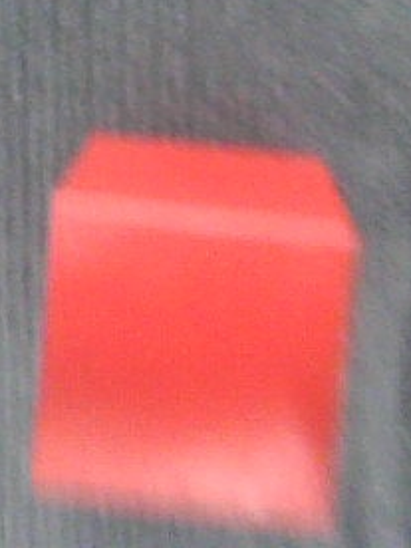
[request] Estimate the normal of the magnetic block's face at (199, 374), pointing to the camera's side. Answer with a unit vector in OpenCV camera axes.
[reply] [-0.03, 0.26, -0.97]
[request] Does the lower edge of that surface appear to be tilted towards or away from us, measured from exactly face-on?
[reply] away from us
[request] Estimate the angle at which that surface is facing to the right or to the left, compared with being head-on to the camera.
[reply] to the left by 2 deg
